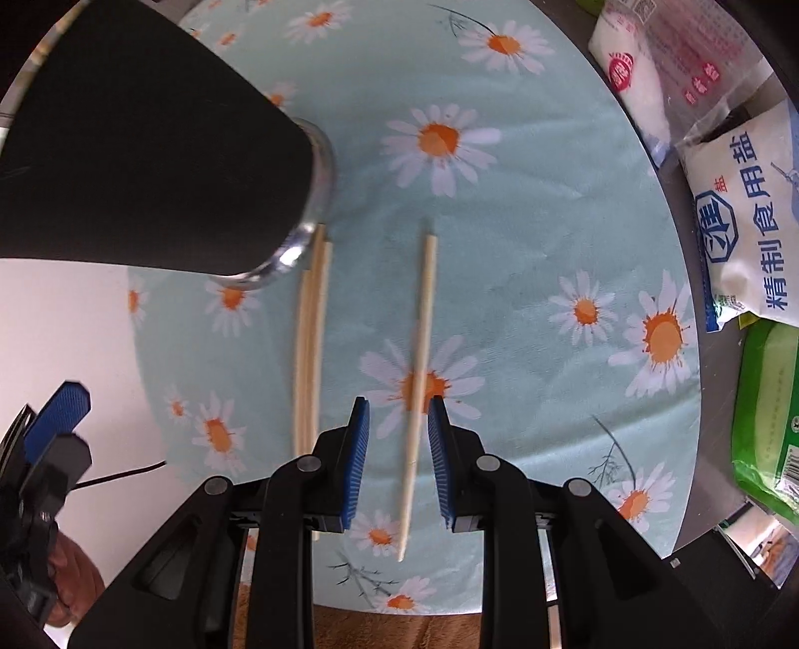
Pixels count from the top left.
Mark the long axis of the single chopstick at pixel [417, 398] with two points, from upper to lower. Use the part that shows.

[430, 232] and [398, 561]

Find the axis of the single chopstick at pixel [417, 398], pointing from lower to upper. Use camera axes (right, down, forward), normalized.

x=0.08, y=-1.00, z=-0.05

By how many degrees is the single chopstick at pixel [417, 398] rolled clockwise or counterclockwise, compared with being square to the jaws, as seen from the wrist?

CW by 4°

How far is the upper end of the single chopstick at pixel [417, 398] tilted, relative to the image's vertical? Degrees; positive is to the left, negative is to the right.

-6

